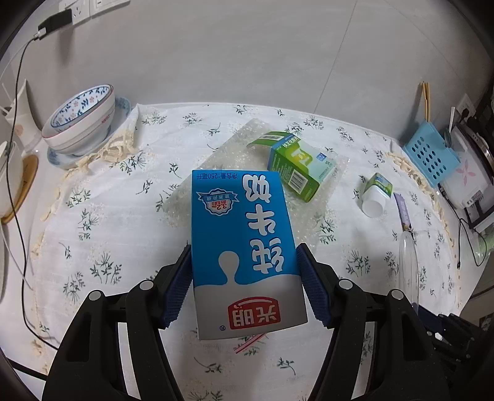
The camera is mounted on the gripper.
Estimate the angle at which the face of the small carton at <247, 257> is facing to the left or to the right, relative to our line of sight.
to the right by 10°
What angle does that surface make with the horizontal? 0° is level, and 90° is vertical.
4°
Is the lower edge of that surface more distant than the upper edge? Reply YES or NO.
NO
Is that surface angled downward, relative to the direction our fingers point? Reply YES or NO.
NO
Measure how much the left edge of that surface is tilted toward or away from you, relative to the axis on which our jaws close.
toward me by 9°
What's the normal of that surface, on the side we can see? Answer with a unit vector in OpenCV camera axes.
x=0.17, y=-0.45, z=-0.87
